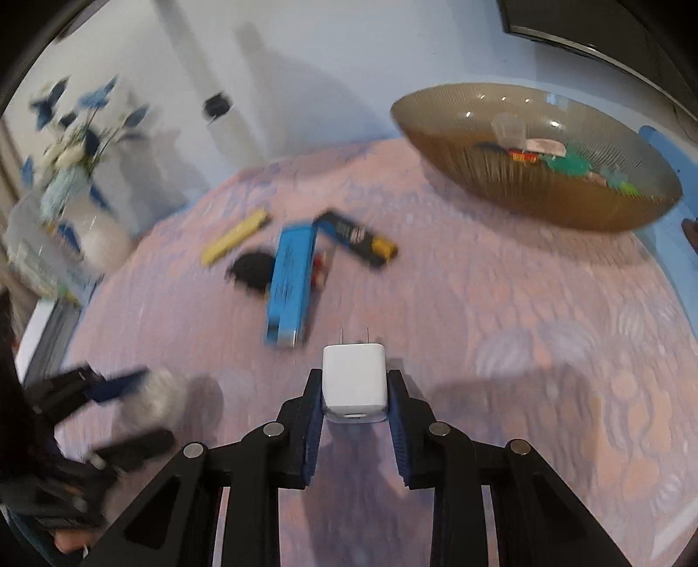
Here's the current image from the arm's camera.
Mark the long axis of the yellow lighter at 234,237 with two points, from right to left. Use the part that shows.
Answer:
268,212 and 201,263
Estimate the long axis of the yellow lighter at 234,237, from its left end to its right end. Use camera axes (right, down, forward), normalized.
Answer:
(0.82, -0.57, 0.11)
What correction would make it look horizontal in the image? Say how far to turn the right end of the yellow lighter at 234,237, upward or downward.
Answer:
turn it downward by 37 degrees
